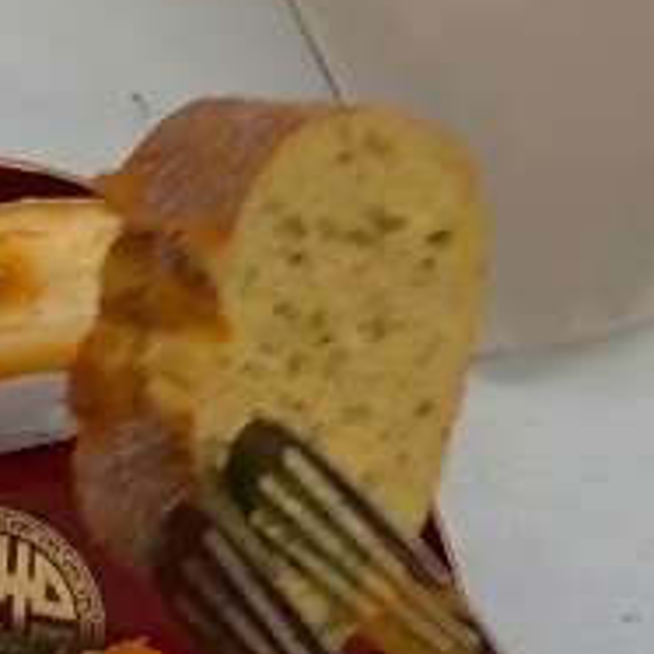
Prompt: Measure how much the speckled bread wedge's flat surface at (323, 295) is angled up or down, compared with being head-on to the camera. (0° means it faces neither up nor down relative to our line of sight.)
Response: Up by 2°

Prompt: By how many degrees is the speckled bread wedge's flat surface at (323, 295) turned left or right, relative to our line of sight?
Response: Right by 40°

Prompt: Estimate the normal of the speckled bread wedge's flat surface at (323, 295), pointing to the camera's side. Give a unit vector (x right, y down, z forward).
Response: [0.65, -0.01, -0.76]

